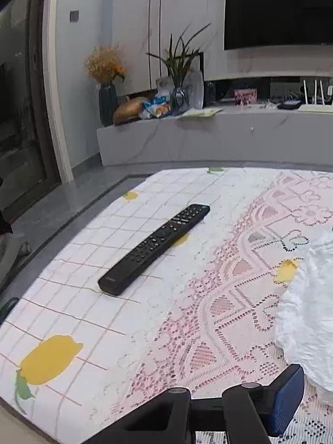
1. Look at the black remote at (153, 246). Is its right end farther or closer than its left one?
farther
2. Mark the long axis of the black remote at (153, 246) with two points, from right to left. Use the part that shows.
(206, 203) and (103, 293)
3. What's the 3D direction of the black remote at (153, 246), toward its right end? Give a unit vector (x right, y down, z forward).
(0.65, -0.48, 0.59)
